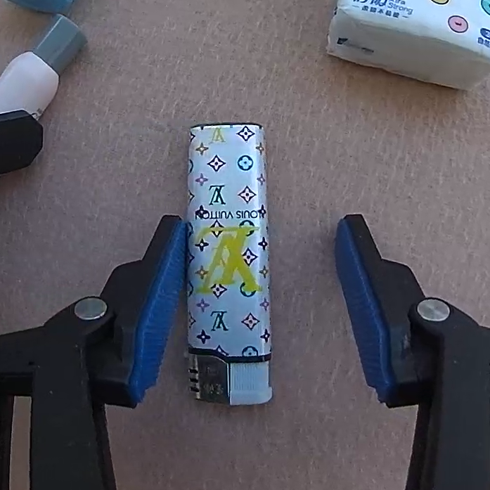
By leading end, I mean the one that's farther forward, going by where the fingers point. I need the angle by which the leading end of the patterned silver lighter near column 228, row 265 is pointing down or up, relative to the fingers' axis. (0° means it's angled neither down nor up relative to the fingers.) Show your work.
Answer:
Ends: upper column 230, row 123; lower column 227, row 405
Axis, lower to upper (right, down, forward): x=0.01, y=-1.00, z=0.03
Fingers: x=0.03, y=-0.53, z=0.85
Result: 56° up
